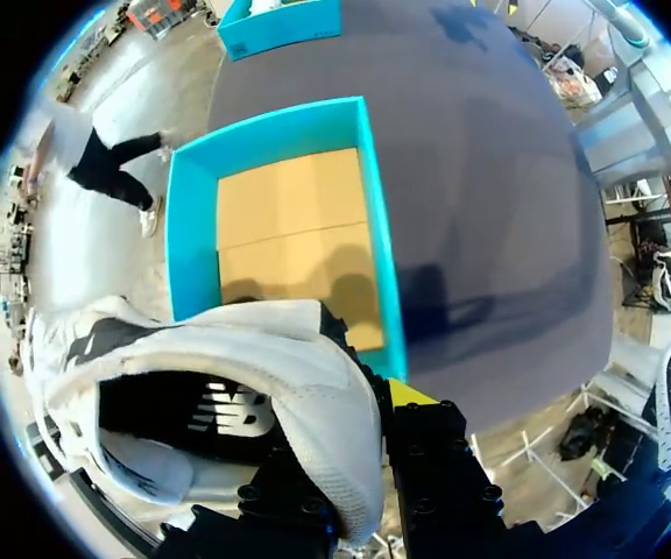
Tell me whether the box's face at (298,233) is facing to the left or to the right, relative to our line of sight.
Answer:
To the left
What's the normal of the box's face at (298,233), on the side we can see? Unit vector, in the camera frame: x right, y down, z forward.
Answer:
[-0.09, 0.00, -1.00]
